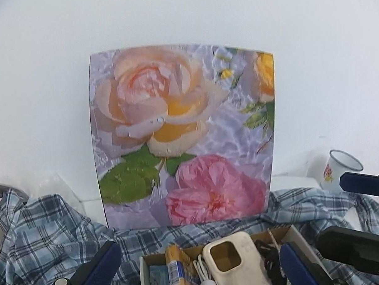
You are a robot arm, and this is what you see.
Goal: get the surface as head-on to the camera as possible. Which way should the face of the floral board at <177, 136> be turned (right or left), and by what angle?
turn it left by 4 deg

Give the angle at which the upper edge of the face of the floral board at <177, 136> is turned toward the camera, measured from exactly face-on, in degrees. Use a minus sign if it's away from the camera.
5

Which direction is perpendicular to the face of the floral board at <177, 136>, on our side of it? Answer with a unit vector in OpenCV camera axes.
(0.13, 0.12, -0.98)

